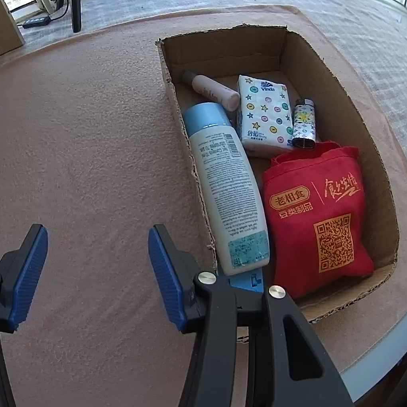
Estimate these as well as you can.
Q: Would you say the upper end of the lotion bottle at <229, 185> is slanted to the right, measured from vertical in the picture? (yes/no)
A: No.
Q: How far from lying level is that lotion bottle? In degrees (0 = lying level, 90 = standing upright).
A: 1°.
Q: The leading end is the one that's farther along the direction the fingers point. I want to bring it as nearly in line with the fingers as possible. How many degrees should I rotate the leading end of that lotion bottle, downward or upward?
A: Turn it 47° downward.
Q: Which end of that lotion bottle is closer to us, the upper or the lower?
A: The lower end.
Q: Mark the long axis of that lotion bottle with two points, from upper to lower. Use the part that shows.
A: <201, 102> and <247, 271>
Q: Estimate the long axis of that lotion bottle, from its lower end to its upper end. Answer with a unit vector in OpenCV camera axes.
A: [-0.22, -0.93, 0.28]
